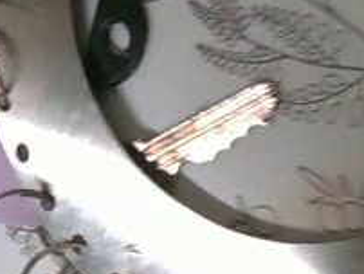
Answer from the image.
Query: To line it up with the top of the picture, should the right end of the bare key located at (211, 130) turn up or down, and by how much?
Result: Turn it down by 28 degrees.
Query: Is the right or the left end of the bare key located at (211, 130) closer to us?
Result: The right end.
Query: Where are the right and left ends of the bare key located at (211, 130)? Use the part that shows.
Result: (279, 94) and (144, 166)
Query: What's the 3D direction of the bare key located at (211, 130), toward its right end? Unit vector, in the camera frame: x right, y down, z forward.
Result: x=0.77, y=-0.42, z=-0.49
